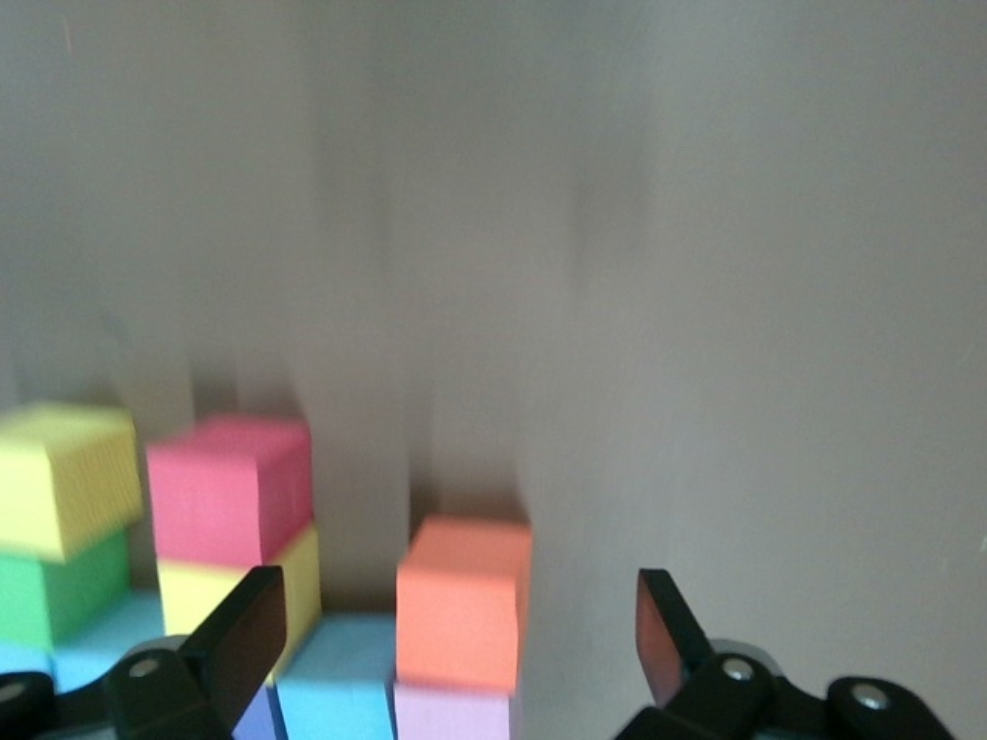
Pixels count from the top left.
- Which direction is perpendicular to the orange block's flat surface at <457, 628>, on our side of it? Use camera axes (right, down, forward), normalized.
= [-0.16, 0.18, -0.97]
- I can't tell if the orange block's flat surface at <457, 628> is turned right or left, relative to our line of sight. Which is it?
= Left
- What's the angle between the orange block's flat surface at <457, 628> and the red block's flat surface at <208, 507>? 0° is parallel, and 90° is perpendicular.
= 3°
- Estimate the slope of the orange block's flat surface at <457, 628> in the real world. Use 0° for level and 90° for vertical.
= 2°
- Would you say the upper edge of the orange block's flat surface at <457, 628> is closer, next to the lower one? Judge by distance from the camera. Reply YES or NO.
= YES
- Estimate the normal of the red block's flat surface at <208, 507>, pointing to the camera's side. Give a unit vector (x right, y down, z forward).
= [-0.12, 0.17, -0.98]
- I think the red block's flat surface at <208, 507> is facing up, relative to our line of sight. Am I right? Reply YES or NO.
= NO
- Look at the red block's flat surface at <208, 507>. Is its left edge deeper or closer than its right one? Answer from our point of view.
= Deeper
